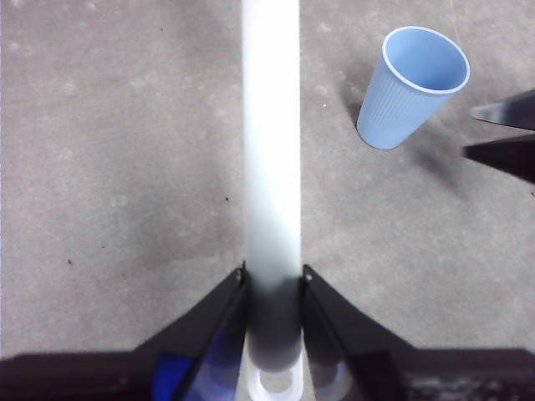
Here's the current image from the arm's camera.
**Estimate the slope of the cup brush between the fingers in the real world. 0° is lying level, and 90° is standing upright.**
30 degrees

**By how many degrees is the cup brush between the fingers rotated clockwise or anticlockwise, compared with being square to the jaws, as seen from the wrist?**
0 degrees

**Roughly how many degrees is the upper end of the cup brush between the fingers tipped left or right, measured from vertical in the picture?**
0 degrees

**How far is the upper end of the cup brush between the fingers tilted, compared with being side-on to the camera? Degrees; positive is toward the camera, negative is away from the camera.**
3

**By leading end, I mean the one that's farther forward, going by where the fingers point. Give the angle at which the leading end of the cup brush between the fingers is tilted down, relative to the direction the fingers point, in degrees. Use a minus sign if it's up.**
-72

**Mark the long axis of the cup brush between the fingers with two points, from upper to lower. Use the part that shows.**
(272, 0) and (274, 400)

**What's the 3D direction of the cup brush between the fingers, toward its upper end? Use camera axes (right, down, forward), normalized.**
x=-0.01, y=-1.00, z=-0.04

